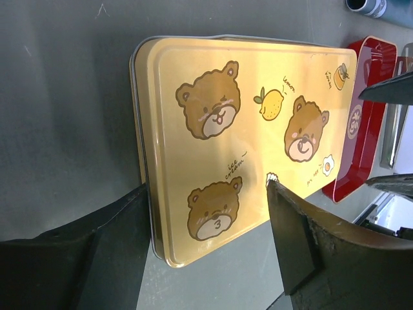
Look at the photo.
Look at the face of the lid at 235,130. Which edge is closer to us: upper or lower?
The upper edge.
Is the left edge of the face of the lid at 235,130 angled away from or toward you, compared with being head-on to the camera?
Toward me.
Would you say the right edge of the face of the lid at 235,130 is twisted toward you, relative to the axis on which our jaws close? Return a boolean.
False
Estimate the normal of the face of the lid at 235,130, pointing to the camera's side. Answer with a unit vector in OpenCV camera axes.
x=0.63, y=0.23, z=-0.74
